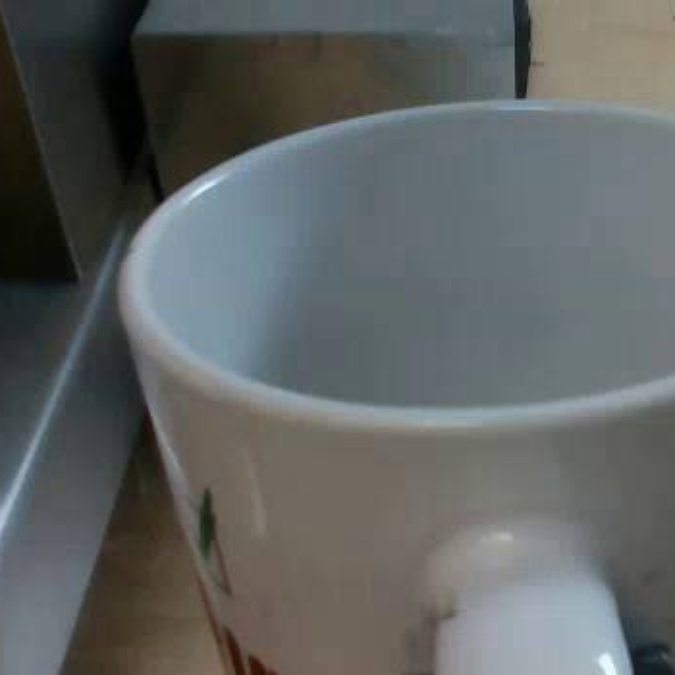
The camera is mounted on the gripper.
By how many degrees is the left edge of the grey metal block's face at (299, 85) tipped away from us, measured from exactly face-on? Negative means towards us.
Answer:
7
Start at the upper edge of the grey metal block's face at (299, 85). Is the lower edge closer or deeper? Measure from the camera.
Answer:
deeper
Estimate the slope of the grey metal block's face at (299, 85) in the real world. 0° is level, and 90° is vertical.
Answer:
86 degrees
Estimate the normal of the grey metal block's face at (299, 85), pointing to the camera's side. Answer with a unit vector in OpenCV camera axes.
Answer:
x=-0.09, y=0.54, z=-0.84
